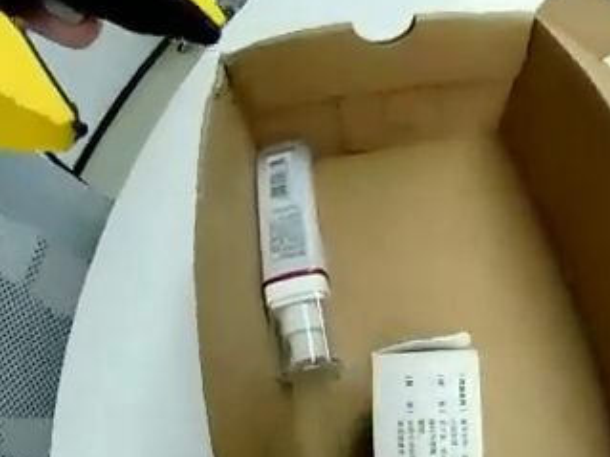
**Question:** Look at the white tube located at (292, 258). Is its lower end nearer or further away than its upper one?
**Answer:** Nearer.

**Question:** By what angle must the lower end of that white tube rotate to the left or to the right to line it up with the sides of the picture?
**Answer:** Turn it to the left by 7 deg.

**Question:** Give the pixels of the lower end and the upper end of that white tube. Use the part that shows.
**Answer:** (310, 372) and (281, 144)

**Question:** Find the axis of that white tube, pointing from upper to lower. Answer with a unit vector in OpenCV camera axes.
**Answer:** (0.12, 0.86, -0.50)

